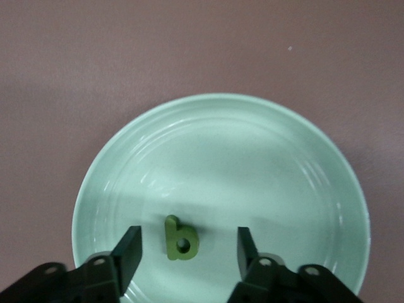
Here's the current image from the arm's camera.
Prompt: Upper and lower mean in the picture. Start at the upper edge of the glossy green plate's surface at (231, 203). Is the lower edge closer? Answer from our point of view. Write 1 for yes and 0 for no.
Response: 0

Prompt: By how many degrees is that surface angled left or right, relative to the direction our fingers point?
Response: Left by 2°

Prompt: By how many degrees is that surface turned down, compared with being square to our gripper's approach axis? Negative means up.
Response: 2

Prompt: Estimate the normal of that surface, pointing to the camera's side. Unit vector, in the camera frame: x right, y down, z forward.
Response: (-0.04, 0.11, -0.99)

